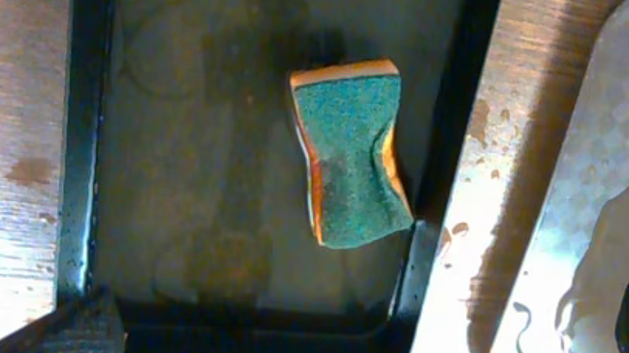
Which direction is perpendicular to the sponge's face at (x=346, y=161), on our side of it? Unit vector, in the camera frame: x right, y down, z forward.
(0.05, 0.41, -0.91)
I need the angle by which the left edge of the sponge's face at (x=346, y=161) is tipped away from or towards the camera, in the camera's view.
7 deg towards the camera.
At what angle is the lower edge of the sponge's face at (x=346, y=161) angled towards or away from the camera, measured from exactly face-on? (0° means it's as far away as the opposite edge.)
23 deg away from the camera.
